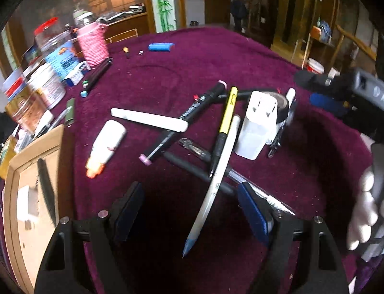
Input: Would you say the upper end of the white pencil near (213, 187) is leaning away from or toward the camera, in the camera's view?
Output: away from the camera
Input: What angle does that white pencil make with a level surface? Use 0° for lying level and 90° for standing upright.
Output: 9°
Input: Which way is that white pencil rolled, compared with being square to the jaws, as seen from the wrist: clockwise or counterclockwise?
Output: clockwise
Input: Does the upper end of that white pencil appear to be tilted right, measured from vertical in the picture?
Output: yep
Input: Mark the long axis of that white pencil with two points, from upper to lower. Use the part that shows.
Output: (238, 115) and (182, 256)
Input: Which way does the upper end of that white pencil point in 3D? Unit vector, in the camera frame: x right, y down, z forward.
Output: x=0.39, y=-0.85, z=0.35
